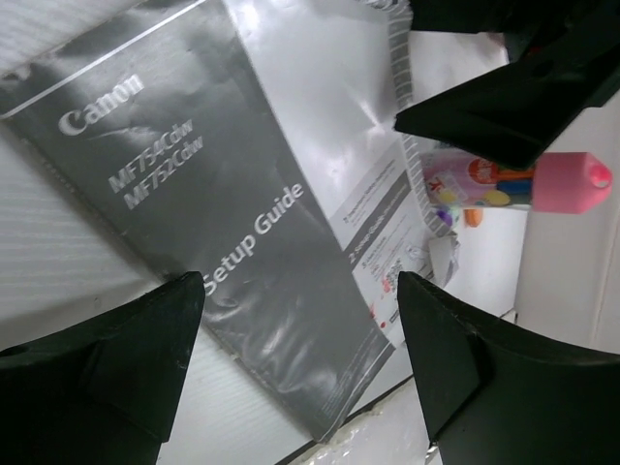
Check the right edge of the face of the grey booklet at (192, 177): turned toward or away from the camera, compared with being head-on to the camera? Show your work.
Normal (right, down, forward): (0.73, 0.18, -0.66)
Result: away from the camera
